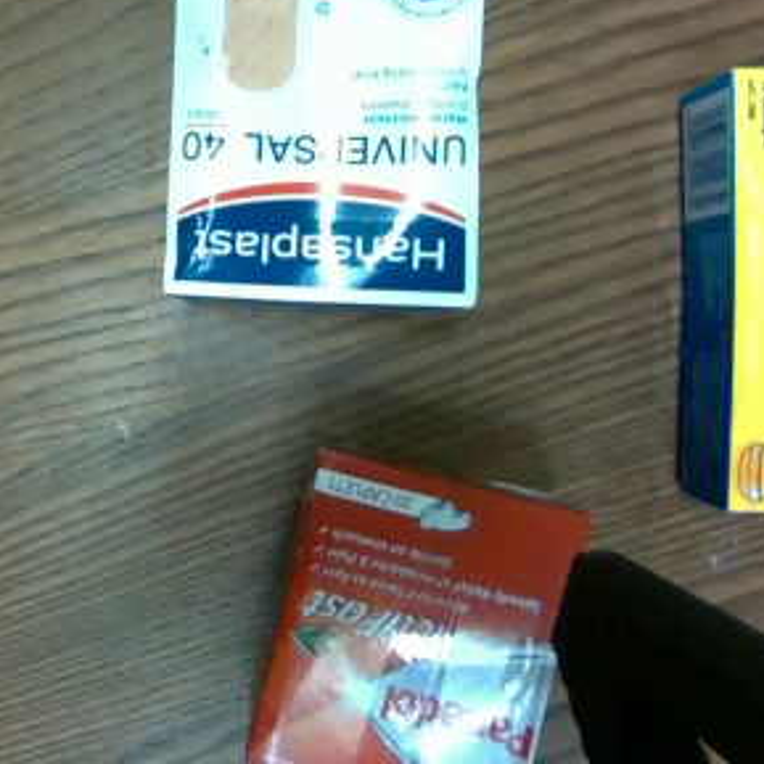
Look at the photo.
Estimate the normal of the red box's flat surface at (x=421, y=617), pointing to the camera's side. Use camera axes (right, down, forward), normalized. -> x=0.14, y=0.08, z=-0.99
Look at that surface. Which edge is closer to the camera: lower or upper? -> the upper edge
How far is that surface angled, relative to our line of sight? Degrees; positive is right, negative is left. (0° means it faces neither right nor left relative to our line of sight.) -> 10
